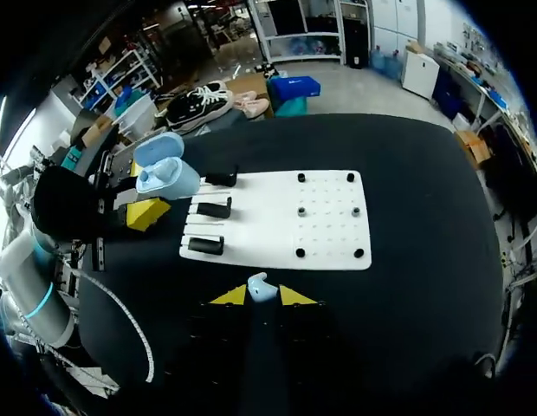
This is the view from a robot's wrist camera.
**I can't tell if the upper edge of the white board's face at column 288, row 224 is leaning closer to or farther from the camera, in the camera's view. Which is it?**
Farther from the camera.

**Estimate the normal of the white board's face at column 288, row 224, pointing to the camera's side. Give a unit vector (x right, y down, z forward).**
[-0.21, -0.44, -0.87]

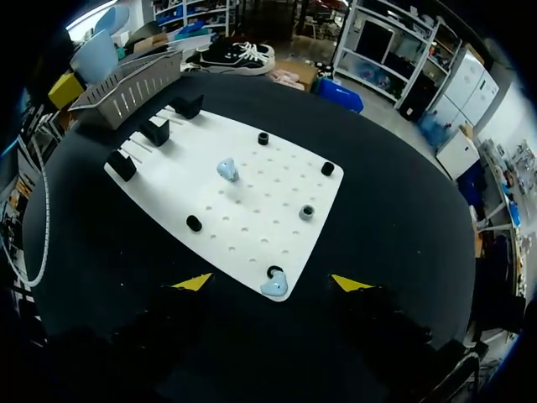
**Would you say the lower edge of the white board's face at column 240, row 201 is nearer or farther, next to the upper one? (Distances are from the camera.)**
Nearer.

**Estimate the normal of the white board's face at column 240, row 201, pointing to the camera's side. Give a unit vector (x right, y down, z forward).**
[0.07, -0.46, -0.89]

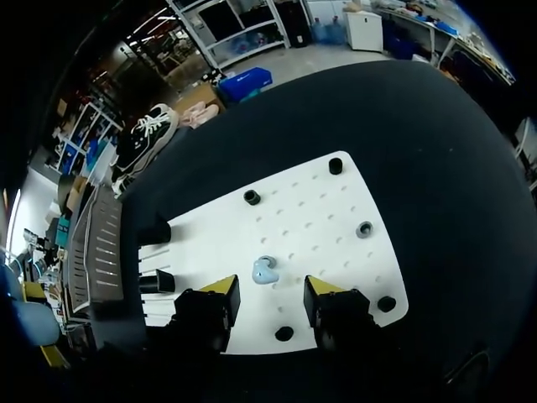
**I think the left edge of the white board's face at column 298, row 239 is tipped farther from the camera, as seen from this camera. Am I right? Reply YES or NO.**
YES

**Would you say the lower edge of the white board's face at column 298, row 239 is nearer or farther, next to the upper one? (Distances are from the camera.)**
Nearer.

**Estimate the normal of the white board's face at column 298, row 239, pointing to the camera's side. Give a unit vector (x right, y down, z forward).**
[-0.34, -0.37, -0.87]

